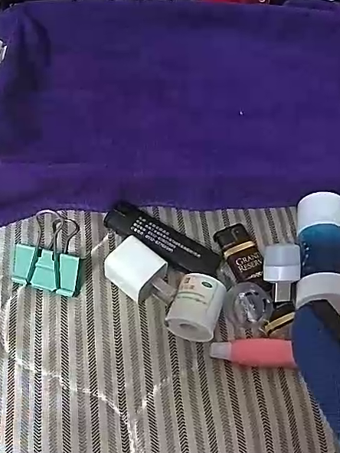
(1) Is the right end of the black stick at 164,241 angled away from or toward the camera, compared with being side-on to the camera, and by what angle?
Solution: Toward by 11 deg.
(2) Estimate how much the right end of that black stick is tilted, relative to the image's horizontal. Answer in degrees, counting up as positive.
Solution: -30
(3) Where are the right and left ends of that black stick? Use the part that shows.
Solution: 219,272 and 109,209
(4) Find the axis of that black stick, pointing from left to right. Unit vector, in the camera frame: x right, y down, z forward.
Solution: [0.85, 0.49, -0.19]
